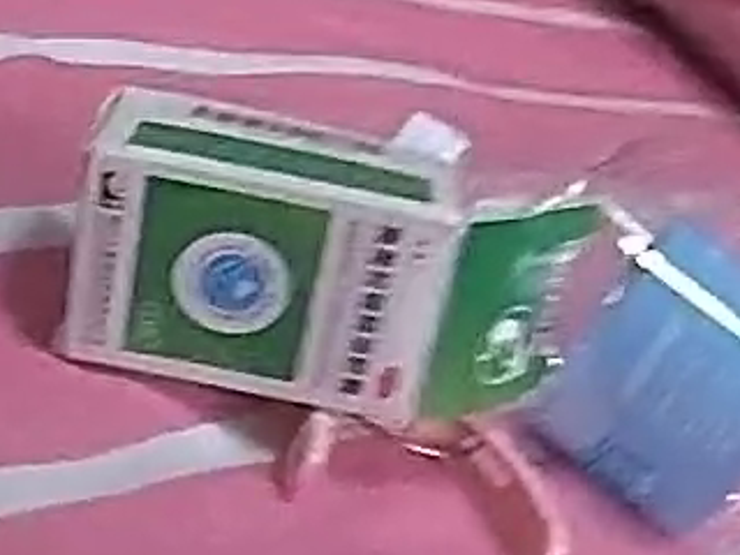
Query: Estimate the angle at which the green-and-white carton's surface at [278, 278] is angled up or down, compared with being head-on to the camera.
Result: Down by 23°.
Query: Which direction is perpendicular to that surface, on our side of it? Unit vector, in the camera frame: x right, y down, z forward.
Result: [0.02, 0.39, -0.92]
